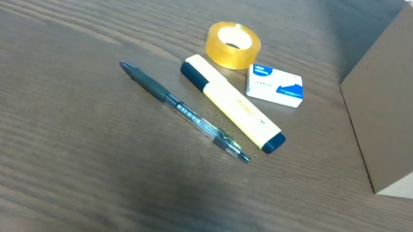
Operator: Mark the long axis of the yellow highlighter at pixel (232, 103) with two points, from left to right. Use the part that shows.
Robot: (186, 58) and (278, 147)
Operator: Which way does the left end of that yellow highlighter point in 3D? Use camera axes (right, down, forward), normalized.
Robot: (-0.66, -0.68, 0.32)
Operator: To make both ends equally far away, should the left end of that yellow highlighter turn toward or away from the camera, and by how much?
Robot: Turn it 17° toward the camera.
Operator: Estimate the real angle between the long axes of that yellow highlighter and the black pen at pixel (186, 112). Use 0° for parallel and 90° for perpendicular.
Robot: 10°.
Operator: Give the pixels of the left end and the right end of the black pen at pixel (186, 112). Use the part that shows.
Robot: (120, 61) and (248, 161)
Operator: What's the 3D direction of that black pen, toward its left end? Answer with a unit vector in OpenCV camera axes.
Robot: (-0.78, -0.59, 0.22)
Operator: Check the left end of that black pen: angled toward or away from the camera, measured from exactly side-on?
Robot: Away.
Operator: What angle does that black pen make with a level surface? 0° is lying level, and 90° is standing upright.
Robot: 1°.
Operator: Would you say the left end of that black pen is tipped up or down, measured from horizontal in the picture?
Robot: Up.
